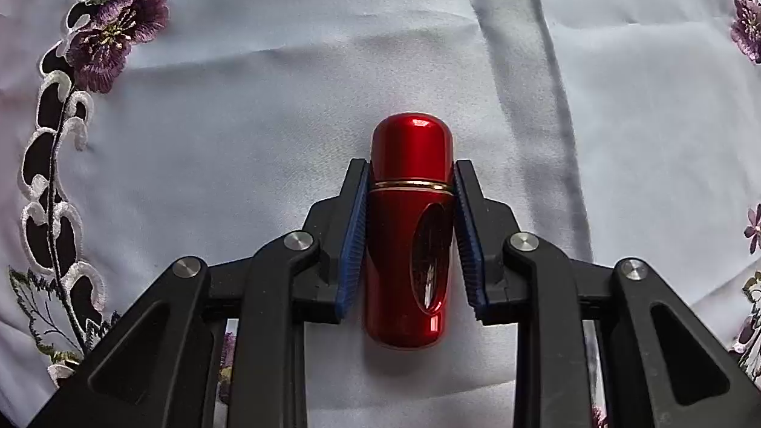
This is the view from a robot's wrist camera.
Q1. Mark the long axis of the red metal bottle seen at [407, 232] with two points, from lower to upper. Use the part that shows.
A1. [399, 349] and [415, 113]

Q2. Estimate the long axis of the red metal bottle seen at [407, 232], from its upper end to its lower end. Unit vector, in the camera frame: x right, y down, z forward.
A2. [-0.07, 1.00, 0.03]

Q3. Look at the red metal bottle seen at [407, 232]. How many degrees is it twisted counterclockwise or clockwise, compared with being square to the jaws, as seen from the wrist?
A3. clockwise by 4 degrees

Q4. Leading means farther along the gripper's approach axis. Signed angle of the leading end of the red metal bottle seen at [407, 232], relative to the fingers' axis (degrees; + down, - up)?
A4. -55

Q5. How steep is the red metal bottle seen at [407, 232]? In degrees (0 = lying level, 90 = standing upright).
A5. 3 degrees

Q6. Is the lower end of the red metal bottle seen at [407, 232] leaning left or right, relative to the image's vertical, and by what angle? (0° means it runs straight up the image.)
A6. left by 4 degrees

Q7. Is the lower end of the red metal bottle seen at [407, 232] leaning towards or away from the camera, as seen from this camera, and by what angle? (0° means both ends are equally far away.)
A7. away from the camera by 5 degrees

